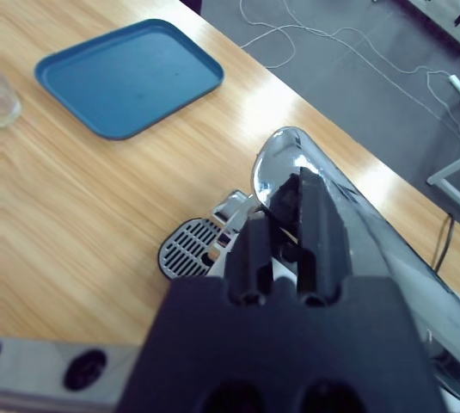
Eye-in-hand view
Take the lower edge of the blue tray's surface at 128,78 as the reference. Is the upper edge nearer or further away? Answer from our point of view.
Further away.
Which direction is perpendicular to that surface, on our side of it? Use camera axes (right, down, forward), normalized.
(0.14, -0.41, -0.90)
